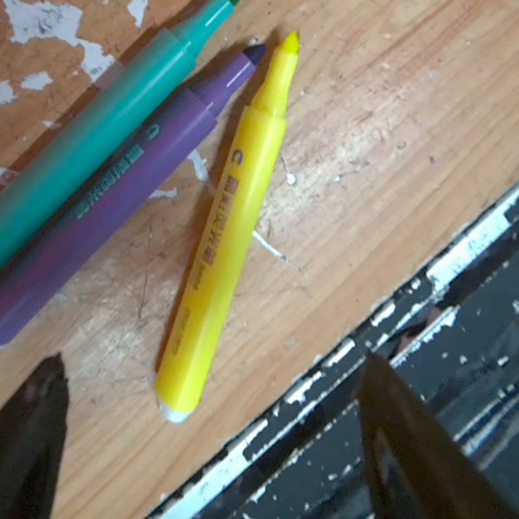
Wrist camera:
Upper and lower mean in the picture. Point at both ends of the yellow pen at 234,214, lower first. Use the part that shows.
165,418 and 295,32
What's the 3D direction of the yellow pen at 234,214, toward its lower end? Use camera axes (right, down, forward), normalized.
[-0.35, 0.90, 0.26]
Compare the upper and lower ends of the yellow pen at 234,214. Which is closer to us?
The upper end.
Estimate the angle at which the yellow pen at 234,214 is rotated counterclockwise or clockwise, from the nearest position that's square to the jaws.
21° clockwise.
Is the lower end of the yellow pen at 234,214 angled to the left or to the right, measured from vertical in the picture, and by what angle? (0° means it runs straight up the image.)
19° to the left.
